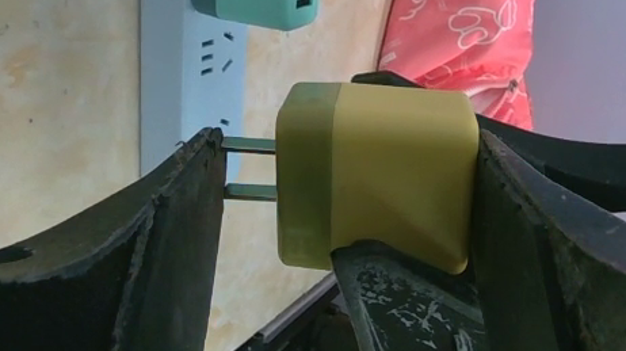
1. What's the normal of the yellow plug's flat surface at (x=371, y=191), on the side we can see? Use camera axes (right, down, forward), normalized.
(-0.12, 0.41, -0.90)
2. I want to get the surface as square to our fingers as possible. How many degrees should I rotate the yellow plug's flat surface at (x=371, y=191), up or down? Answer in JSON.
{"turn": "down", "degrees": 36}
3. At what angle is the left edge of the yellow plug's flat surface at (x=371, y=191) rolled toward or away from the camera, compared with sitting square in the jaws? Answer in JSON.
{"direction": "away", "degrees": 4}
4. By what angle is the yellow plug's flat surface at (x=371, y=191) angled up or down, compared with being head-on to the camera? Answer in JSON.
{"direction": "down", "degrees": 26}
